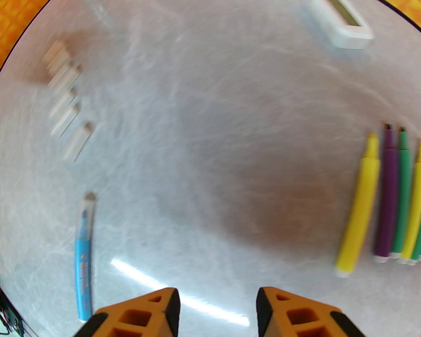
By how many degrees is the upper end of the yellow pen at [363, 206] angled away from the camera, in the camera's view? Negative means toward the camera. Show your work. Ends: upper [374, 133]; lower [340, 277]
Axis, lower to upper (right, down, forward): (0.31, -0.94, 0.11)
Result: 9
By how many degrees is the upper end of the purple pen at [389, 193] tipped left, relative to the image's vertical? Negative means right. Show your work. Ends: upper [388, 124]; lower [379, 262]
Result: -4
